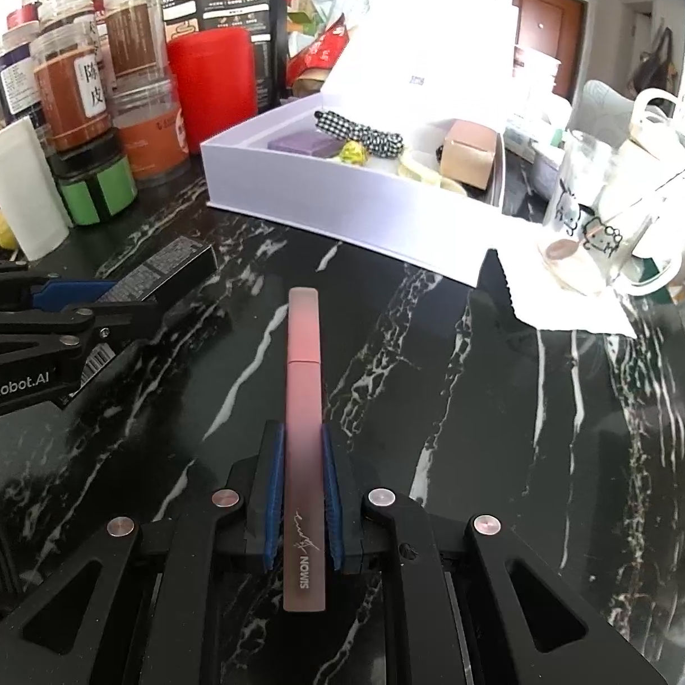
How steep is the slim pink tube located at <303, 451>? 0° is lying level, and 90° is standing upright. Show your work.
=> Ends: upper <302, 288>; lower <305, 611>
Axis, lower to upper (right, down, forward): (-0.07, -0.82, 0.56)
Up: (0.07, -0.61, -0.79)
Result: 3 degrees.
